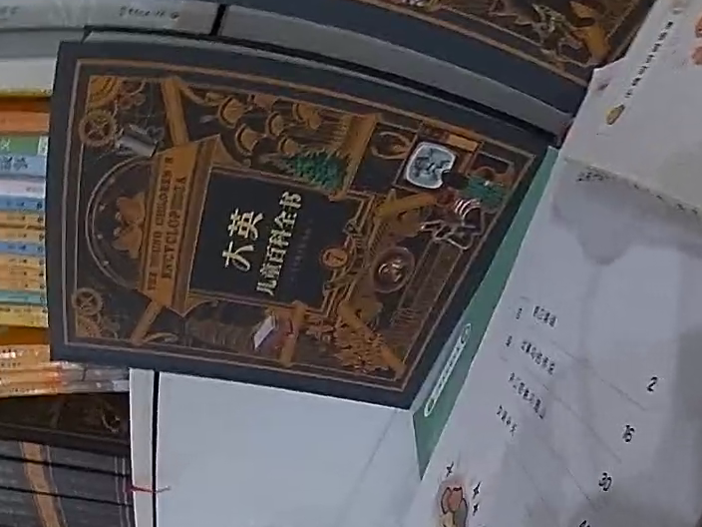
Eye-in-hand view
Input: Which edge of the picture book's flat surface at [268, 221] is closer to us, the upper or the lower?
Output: upper
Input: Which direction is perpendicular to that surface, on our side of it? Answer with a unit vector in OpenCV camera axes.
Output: (-0.02, 0.55, -0.83)
